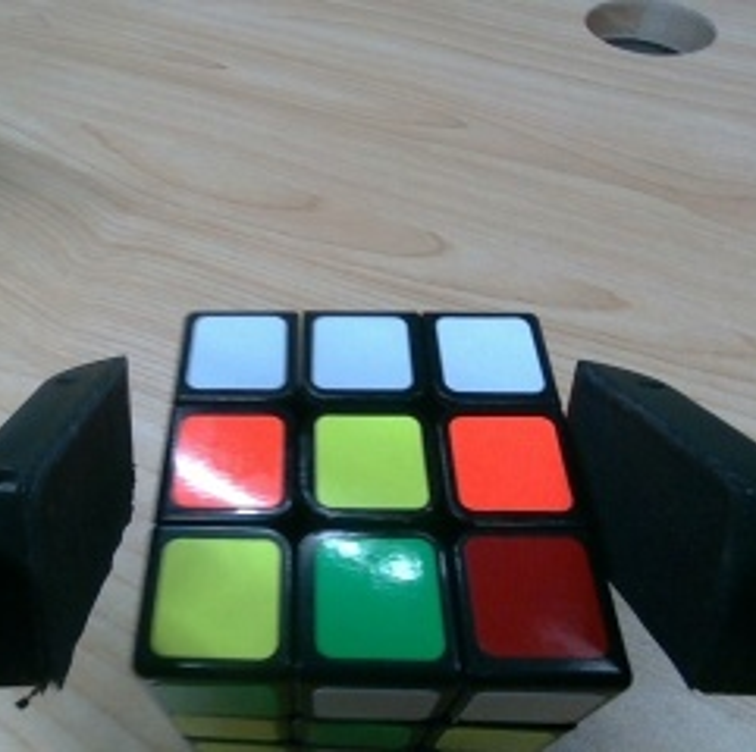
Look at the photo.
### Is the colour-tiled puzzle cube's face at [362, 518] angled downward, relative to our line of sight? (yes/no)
No

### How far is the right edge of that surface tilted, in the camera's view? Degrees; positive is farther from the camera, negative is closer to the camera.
3

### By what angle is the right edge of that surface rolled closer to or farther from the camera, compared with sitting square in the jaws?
Closer by 4 degrees

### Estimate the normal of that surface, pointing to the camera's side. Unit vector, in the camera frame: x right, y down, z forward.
[0.07, -0.53, -0.85]

